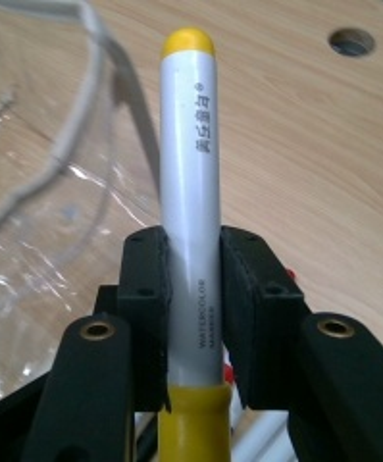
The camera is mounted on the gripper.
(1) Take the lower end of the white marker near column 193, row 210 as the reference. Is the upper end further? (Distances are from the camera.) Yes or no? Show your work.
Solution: Ends: upper column 187, row 29; lower column 198, row 386
Axis, lower to upper (right, down, forward): x=-0.03, y=-0.98, z=0.21
Result: Yes.
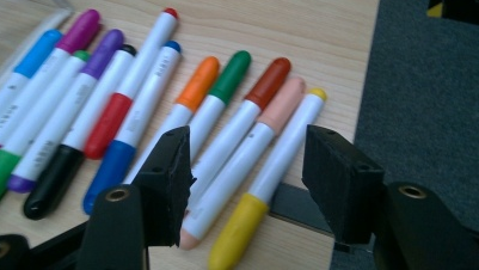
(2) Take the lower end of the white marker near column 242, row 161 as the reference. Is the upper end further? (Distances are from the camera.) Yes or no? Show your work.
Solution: Ends: upper column 301, row 79; lower column 180, row 246
Axis, lower to upper (right, down, forward): x=0.58, y=-0.76, z=0.29
Result: Yes.
